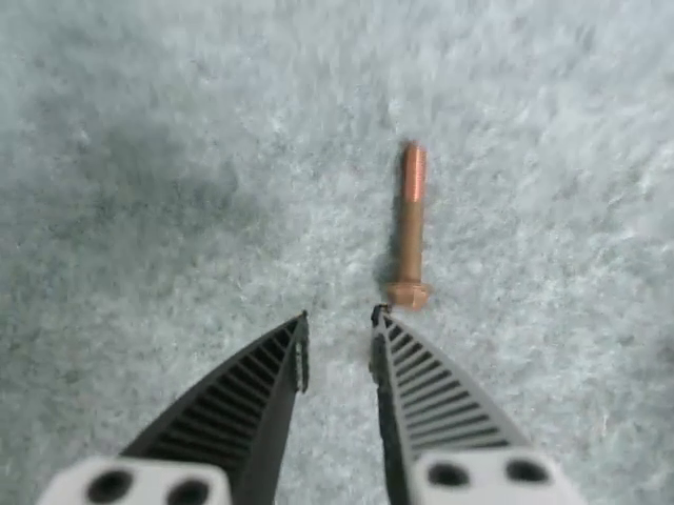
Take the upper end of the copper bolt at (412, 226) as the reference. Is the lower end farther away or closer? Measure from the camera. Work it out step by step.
Ends: lower (407, 308); upper (416, 142)
Axis, upper to lower (right, down, forward): [-0.09, 0.97, -0.23]
Result: closer

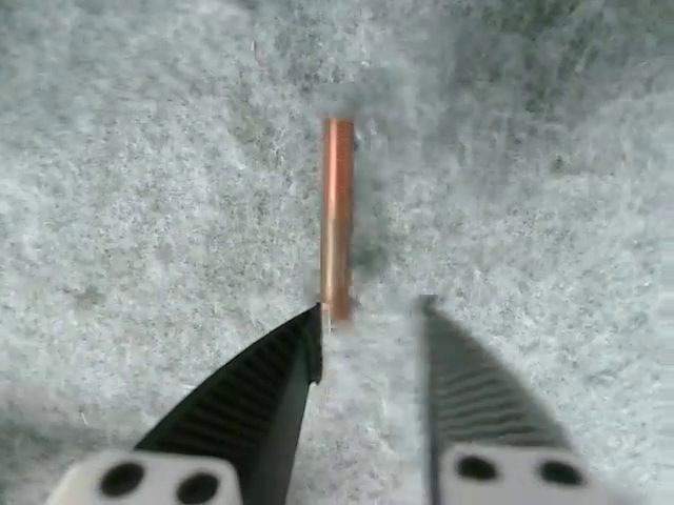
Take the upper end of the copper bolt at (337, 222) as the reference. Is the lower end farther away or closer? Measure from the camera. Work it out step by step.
Ends: lower (335, 324); upper (338, 118)
Axis, upper to lower (right, down, forward): [-0.01, 0.90, 0.44]
Result: farther away

